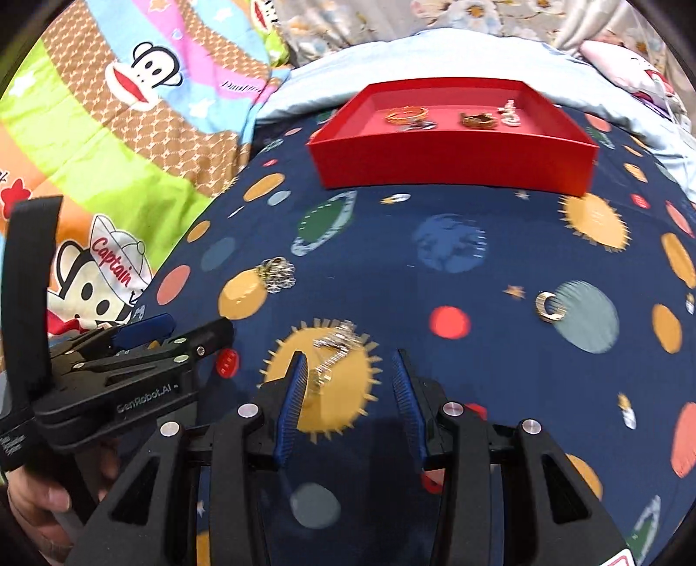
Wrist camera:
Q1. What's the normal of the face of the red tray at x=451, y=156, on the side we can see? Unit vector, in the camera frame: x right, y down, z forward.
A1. (-0.25, 0.83, -0.50)

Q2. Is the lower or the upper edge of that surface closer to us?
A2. The upper edge

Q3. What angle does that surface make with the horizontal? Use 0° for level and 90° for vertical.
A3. 88°

